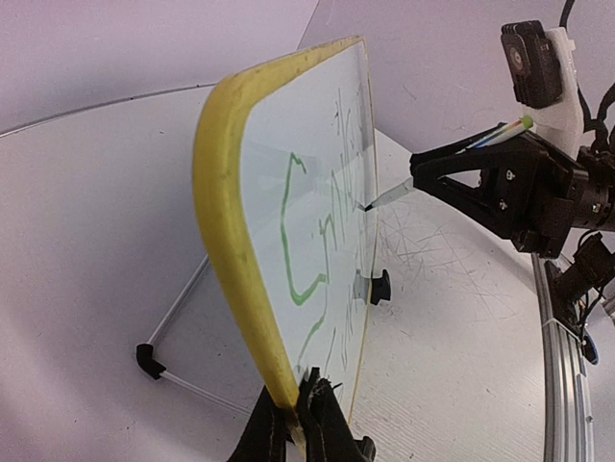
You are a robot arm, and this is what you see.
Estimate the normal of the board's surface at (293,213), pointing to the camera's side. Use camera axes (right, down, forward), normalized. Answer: (0.96, 0.01, -0.27)
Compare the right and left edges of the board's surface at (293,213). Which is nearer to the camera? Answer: Left
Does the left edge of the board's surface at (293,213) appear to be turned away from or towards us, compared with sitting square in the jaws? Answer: Towards
